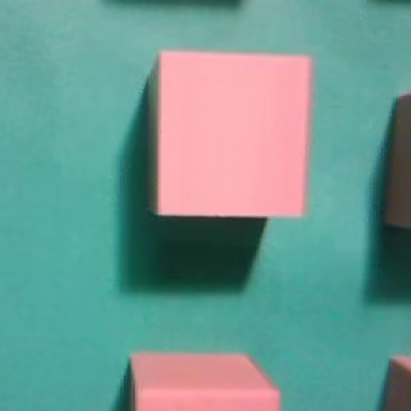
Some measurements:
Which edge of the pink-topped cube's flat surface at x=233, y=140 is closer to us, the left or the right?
left
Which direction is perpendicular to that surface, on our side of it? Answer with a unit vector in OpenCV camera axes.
[0.14, 0.09, -0.99]
